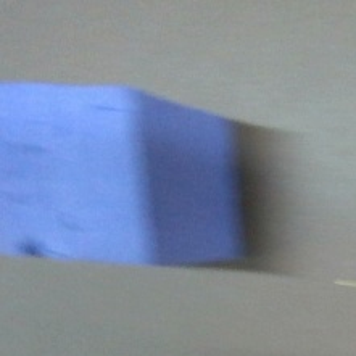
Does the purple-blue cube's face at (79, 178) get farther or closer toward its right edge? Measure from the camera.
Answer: Closer
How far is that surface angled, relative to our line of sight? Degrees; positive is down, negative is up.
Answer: 0
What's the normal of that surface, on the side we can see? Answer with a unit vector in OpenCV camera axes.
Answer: x=-0.58, y=-0.02, z=-0.82
